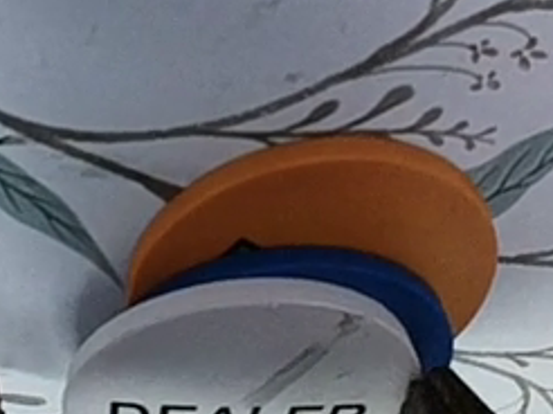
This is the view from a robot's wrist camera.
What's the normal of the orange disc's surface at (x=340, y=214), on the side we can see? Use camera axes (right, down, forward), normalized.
x=0.12, y=0.62, z=-0.77
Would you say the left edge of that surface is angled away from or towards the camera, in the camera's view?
towards
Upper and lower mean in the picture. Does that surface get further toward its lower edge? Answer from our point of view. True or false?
true
